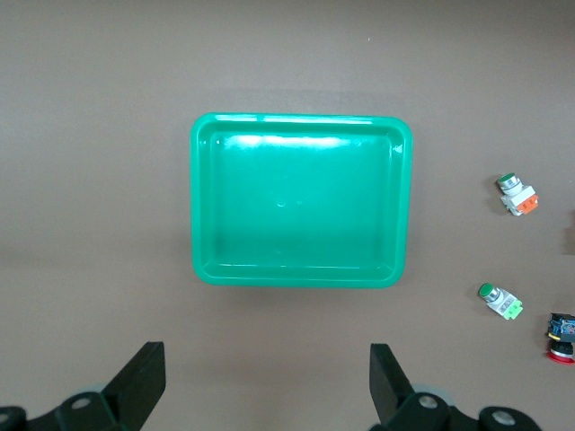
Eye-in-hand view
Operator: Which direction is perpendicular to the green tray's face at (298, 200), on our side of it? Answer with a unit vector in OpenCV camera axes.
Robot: [0.00, 0.13, -0.99]
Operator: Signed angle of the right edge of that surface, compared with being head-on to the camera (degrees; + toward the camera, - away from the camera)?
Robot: -2
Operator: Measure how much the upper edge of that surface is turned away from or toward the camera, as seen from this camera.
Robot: Toward by 5 degrees.
